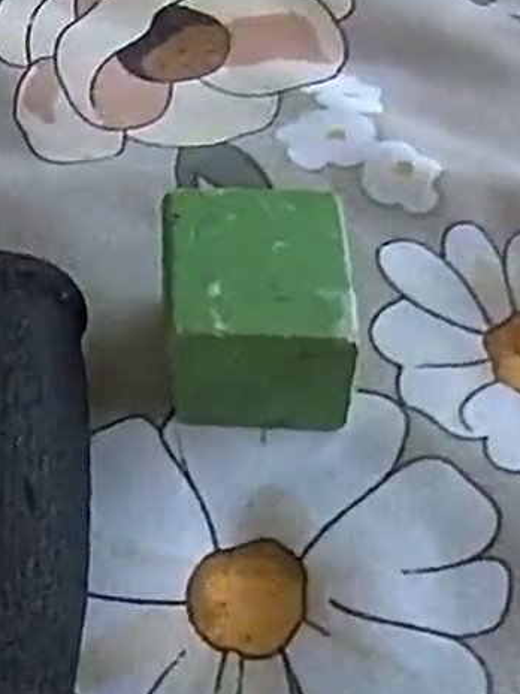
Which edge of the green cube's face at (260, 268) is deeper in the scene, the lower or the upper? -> the upper edge
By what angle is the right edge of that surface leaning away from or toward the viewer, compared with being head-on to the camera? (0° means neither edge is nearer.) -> 2 deg away from the viewer
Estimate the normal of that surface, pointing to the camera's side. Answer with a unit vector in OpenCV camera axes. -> [0.03, -0.53, -0.84]
